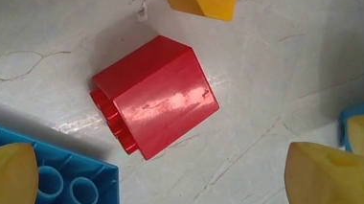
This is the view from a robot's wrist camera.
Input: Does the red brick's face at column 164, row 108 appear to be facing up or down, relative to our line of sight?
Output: Down.
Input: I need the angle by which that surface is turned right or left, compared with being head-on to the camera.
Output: 25° right.
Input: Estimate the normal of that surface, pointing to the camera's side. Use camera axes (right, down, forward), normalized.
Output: x=0.44, y=0.31, z=-0.84
